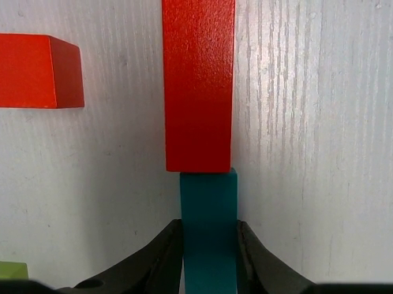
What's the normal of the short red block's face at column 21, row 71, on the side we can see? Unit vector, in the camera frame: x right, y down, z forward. (-0.05, 0.14, -0.99)
